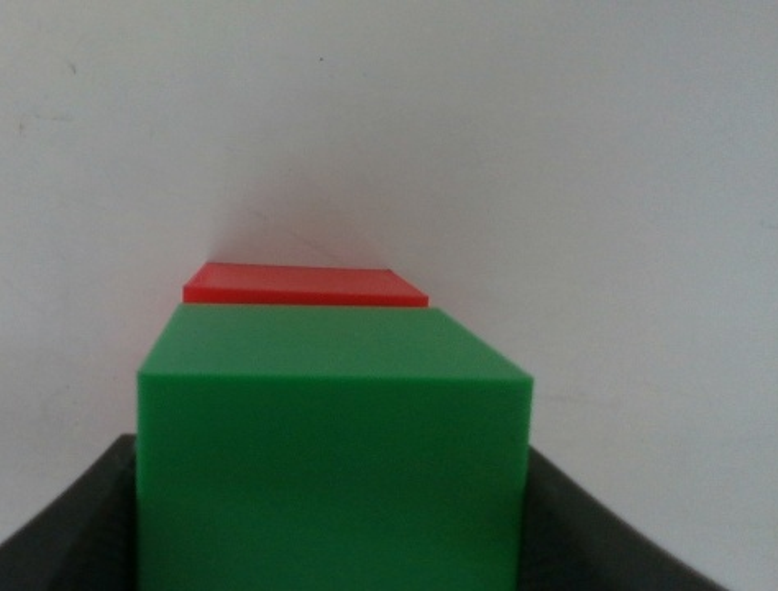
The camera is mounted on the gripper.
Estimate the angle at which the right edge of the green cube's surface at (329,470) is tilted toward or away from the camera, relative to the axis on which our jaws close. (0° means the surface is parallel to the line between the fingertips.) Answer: Away by 1°.
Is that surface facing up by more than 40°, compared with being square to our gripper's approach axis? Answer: No.
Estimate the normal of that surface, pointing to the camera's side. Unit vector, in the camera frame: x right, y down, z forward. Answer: x=0.17, y=0.06, z=-0.98
